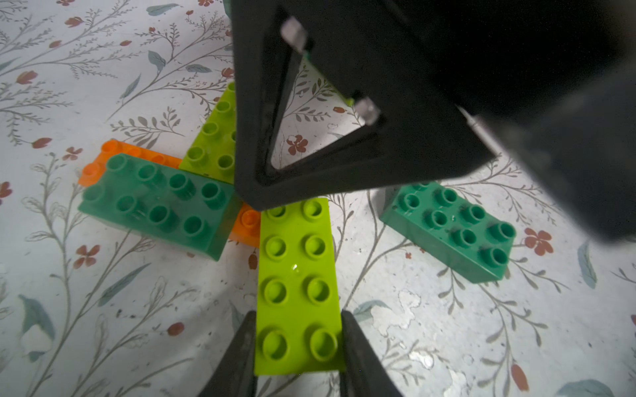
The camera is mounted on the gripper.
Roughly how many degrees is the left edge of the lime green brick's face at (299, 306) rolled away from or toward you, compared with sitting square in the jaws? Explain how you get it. Normal (right, down, forward): x=0.06, y=-0.50, z=-0.86
Line between the fingertips: x=1.00, y=0.00, z=0.07
Result: Toward by 1°.
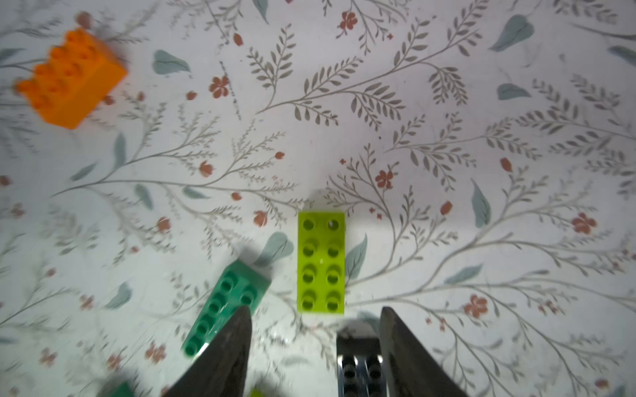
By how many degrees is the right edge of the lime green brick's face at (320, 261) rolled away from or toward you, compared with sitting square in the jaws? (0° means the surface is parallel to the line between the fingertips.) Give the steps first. Normal (right, down, forward): x=-0.01, y=0.03, z=-1.00
Line between the fingertips: x=1.00, y=0.01, z=0.01
Result: Toward by 1°.
